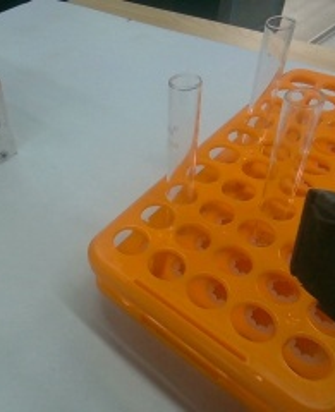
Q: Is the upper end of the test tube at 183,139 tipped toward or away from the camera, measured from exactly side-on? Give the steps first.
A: Ends: upper 188,74; lower 178,201
Axis, lower to upper (right, down, forward): (0.04, -0.69, -0.72)
Result: toward
